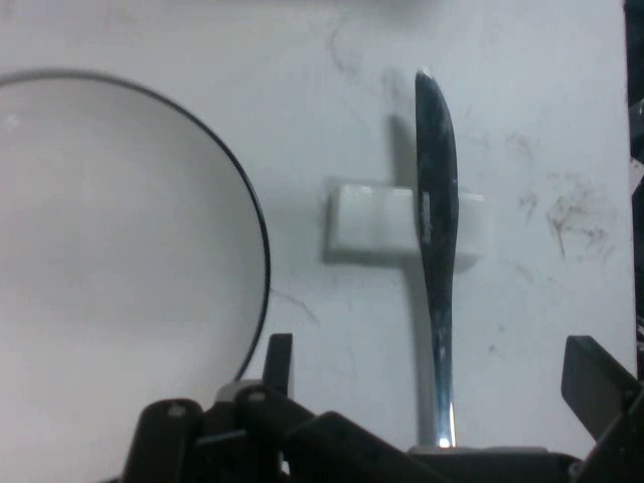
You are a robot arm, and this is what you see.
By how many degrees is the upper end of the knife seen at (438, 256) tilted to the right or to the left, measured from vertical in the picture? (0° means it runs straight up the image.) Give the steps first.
Ends: upper (432, 68); lower (445, 447)
Result: 2 deg left

